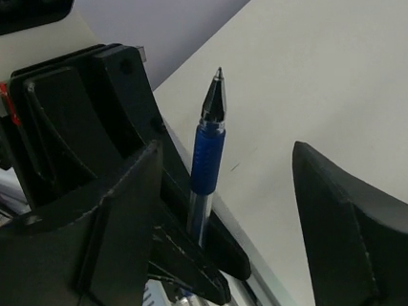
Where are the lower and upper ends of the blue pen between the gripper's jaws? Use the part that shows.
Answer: (194, 245) and (220, 68)
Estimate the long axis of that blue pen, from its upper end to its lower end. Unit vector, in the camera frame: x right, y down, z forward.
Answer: x=-0.10, y=0.73, z=0.68
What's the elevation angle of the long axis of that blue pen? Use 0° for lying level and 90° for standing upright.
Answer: 49 degrees.
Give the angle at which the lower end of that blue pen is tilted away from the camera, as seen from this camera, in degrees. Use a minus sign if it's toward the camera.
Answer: 46
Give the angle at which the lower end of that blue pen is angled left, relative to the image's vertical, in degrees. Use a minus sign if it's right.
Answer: 9
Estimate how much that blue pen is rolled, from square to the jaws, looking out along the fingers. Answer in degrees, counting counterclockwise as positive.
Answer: -9
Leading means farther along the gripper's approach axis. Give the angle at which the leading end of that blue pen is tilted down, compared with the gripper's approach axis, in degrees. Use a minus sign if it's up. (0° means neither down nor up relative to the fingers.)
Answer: -75
